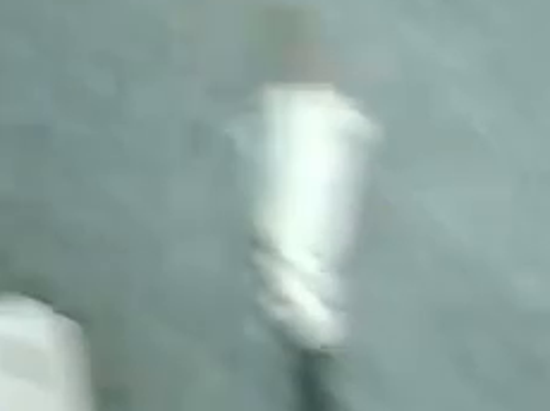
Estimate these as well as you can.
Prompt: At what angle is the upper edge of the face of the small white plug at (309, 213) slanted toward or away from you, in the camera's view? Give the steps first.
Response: Normal (right, down, forward): (0.46, -0.14, -0.88)
Result: away from me by 9°

